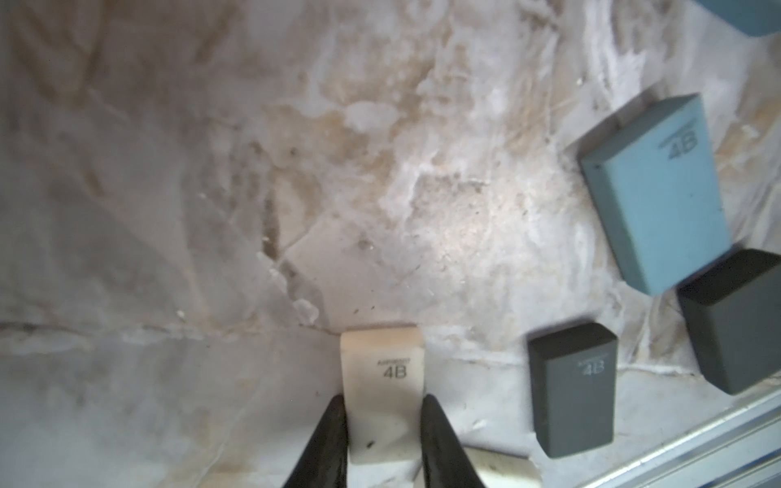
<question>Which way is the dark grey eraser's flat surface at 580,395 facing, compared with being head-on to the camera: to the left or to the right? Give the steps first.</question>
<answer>Normal (right, down, forward): x=0.08, y=0.29, z=-0.95
Result: to the right</answer>
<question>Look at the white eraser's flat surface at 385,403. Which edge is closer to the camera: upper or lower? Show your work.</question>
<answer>Normal (right, down, forward): x=0.11, y=0.24, z=-0.97
Result: the upper edge</answer>
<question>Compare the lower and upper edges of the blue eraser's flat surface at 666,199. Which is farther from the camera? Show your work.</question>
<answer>Normal (right, down, forward): x=0.09, y=0.28, z=-0.95
Result: the lower edge</answer>
